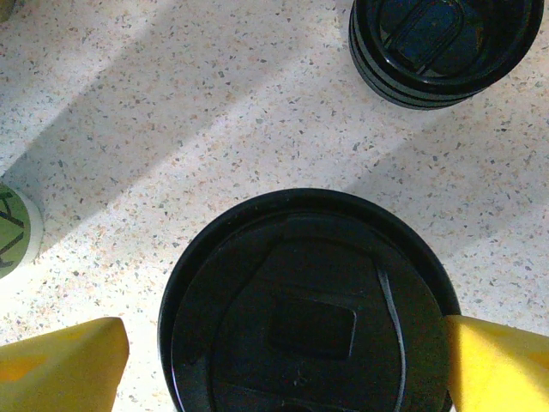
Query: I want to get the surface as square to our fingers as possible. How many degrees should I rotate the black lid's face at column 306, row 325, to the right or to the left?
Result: turn it right by 5°
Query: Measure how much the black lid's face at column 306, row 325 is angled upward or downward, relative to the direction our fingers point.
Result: up by 31°
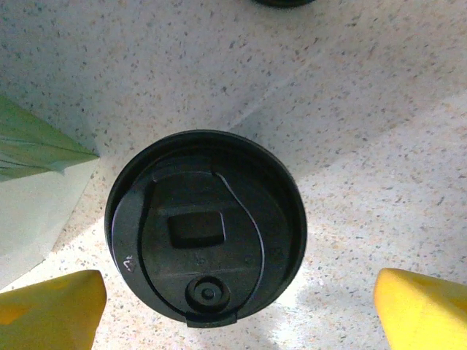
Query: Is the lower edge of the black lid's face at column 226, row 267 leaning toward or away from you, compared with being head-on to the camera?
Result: away
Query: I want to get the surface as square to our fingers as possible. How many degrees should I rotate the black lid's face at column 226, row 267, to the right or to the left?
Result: turn it right by 2°
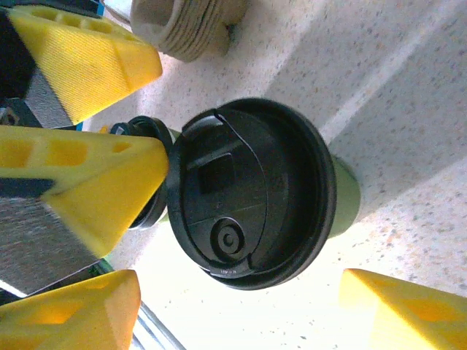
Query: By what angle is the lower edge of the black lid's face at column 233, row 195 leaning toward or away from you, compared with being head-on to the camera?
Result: toward by 1°
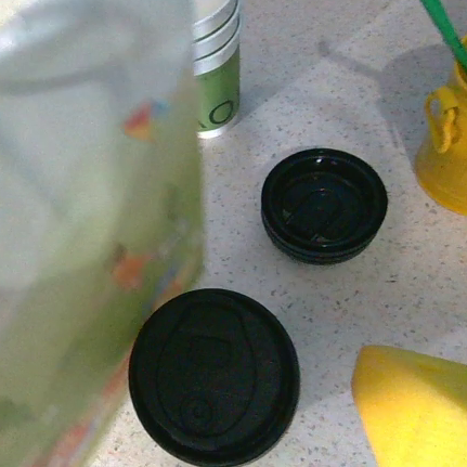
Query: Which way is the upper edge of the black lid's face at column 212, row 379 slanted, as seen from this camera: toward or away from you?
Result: away
